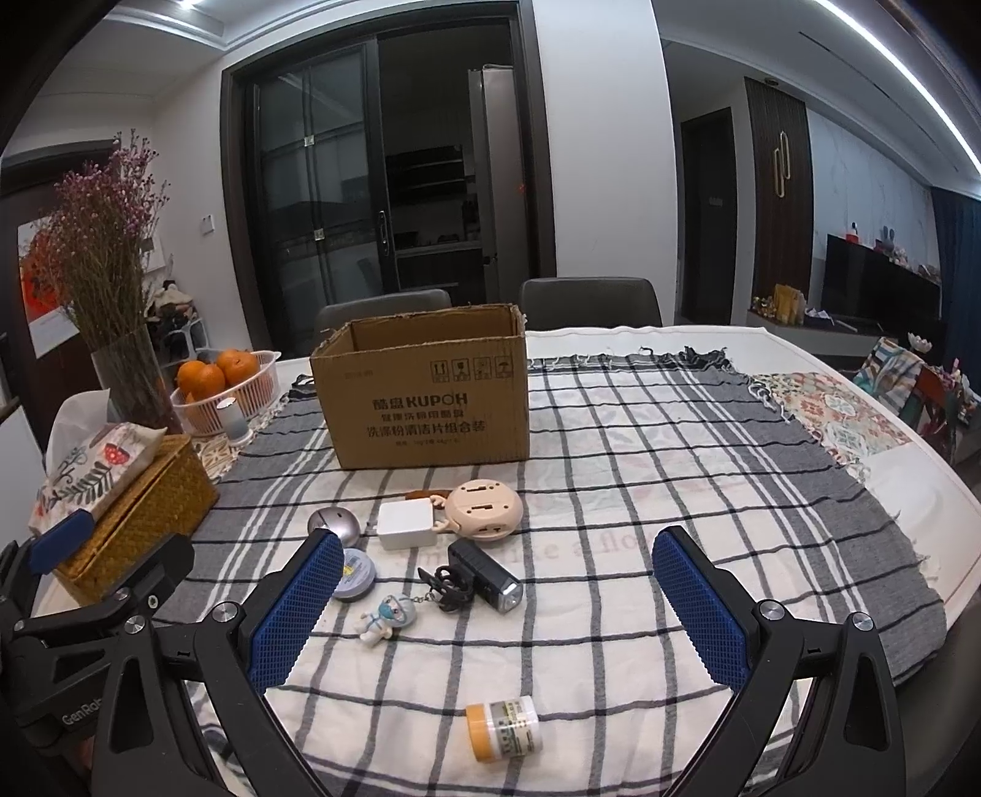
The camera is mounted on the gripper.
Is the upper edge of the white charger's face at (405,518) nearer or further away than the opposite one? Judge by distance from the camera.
Further away
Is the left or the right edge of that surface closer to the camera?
The right edge
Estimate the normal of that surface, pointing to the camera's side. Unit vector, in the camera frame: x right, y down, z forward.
(-0.09, -0.88, -0.46)
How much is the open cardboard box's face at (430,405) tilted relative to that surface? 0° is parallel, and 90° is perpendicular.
89 degrees
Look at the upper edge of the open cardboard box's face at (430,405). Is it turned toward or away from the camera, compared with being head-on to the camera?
Toward the camera
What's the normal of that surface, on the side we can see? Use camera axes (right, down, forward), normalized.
(-0.01, 0.48, -0.88)
